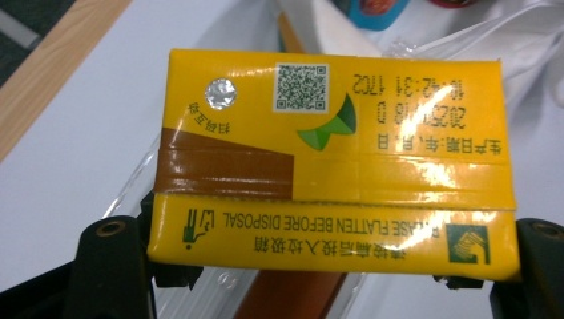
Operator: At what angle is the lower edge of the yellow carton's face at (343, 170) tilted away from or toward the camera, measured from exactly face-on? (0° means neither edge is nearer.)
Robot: 7 degrees toward.
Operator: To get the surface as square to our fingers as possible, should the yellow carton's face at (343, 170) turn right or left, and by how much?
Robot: Turn it 2 degrees right.
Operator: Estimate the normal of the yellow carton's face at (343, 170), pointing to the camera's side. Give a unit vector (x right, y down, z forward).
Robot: x=-0.03, y=-0.16, z=-0.99
